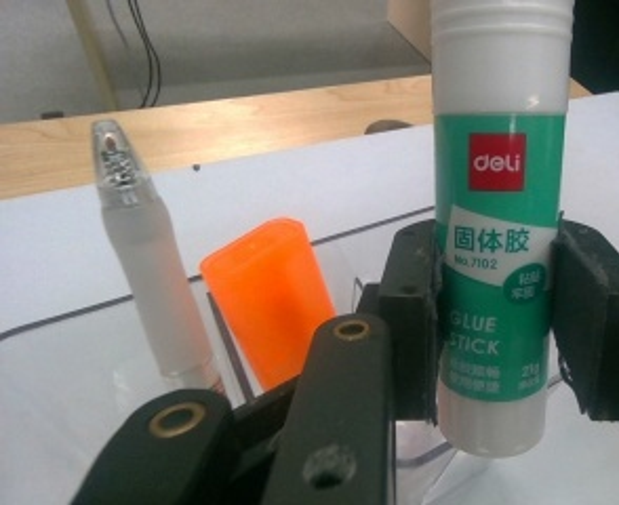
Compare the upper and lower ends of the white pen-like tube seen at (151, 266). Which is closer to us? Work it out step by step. Ends: lower (196, 400); upper (104, 121)
Axis, upper to lower (right, down, forward): x=0.17, y=0.93, z=0.34
Result: Upper
